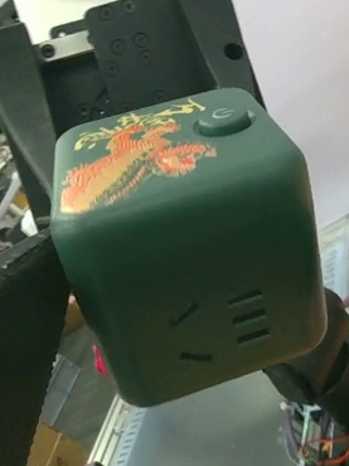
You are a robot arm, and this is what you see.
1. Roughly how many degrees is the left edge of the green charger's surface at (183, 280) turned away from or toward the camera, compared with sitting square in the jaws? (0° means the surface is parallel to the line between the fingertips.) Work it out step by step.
Normal (right, down, forward): (0.13, 0.55, -0.82)
Line between the fingertips: (0.99, 0.01, -0.13)
Result: Toward by 14°.
